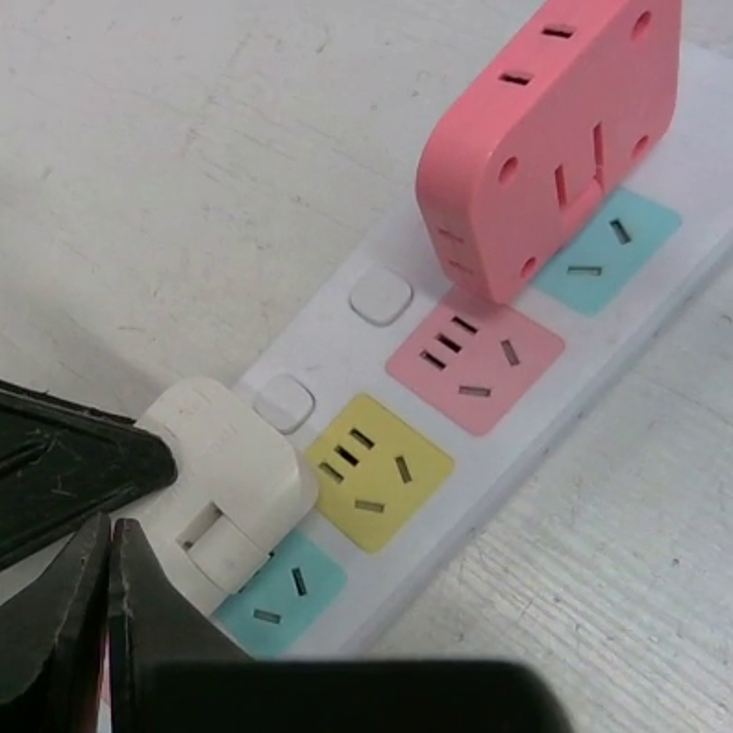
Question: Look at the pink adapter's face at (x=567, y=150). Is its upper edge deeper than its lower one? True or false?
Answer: false

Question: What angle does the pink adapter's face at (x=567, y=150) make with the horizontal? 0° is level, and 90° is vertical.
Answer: 77°

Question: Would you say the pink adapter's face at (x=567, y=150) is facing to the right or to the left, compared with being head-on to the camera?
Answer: to the right

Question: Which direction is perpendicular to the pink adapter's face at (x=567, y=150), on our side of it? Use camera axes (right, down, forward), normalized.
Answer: [0.70, 0.50, -0.51]

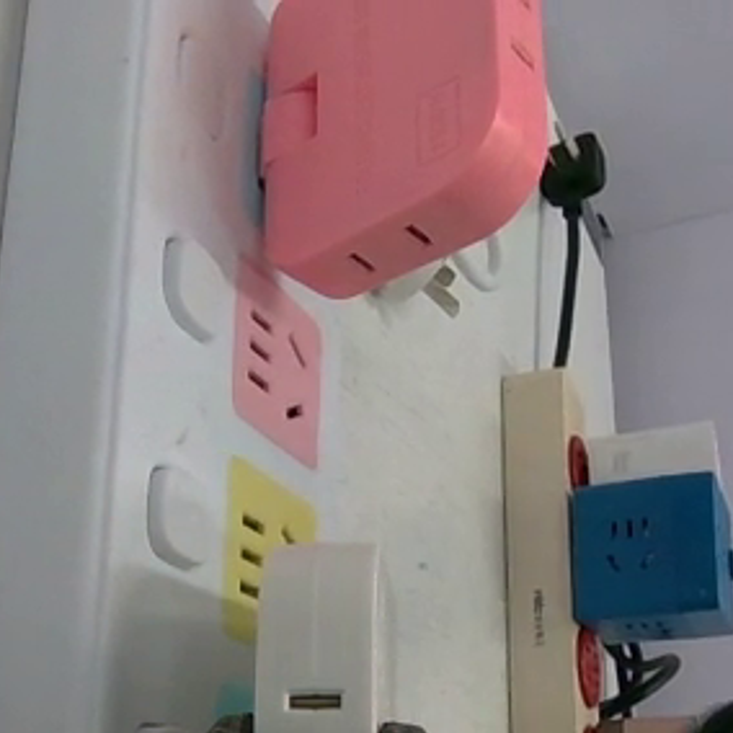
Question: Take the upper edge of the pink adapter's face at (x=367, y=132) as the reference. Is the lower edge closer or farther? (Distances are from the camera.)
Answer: closer

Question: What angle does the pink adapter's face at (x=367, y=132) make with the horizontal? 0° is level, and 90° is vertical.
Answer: 75°

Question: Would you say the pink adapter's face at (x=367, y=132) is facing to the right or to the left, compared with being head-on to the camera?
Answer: to the left

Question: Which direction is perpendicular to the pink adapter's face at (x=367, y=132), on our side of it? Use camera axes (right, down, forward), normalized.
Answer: [-0.63, -0.24, -0.73]

